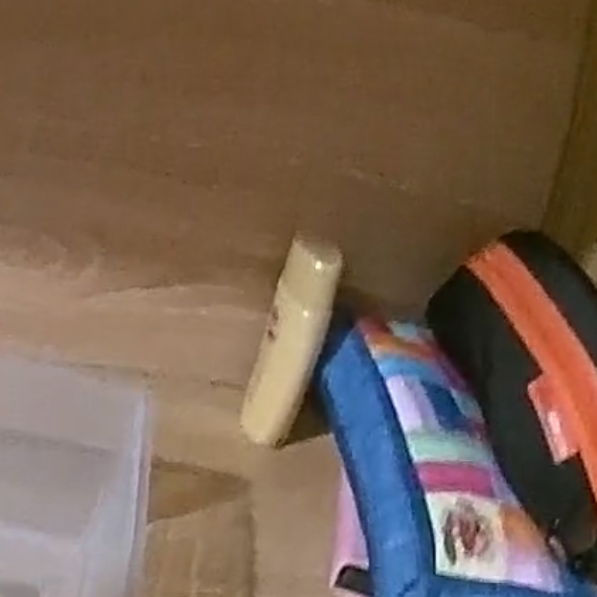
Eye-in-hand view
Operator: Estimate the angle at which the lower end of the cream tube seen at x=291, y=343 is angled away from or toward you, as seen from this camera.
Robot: away by 28°
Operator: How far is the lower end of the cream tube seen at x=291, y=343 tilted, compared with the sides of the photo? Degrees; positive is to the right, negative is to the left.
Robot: -17
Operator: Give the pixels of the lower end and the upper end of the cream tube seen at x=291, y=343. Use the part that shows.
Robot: x=257, y=446 and x=320, y=239
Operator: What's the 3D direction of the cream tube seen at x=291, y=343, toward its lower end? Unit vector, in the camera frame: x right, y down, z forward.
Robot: x=-0.26, y=0.87, z=0.41
